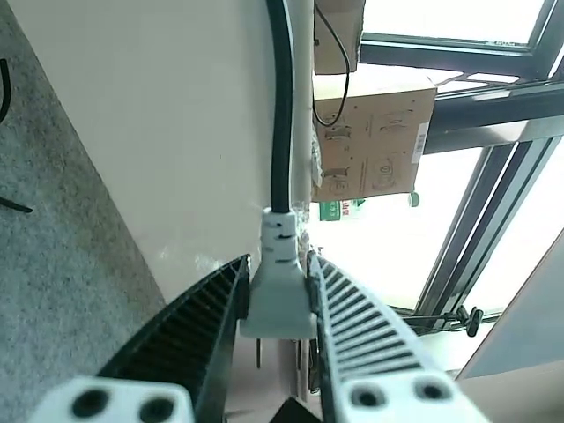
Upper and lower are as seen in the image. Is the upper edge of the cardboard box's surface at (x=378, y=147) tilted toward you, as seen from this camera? yes
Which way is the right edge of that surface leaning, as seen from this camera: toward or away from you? away from me
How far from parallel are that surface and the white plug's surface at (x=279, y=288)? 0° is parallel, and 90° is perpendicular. 49°
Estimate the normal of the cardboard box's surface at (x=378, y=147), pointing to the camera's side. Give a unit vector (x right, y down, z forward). x=0.11, y=0.69, z=-0.72
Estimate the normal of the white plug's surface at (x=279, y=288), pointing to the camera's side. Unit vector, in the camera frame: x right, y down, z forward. x=-0.15, y=-0.05, z=-0.99
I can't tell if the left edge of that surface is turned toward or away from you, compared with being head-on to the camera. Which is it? away from me
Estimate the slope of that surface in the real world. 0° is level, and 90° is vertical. 79°
